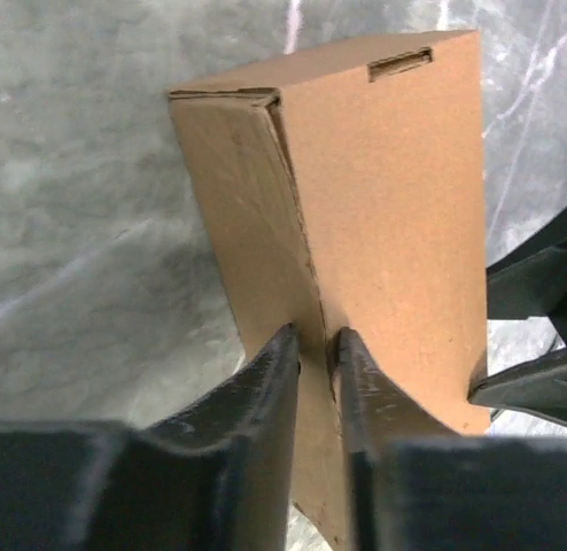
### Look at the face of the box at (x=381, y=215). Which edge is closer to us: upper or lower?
Upper

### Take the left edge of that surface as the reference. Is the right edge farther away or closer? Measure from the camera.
Farther away

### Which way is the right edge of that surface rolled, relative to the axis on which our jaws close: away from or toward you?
Away

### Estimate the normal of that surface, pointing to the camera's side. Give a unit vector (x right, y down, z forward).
x=0.63, y=0.24, z=-0.74

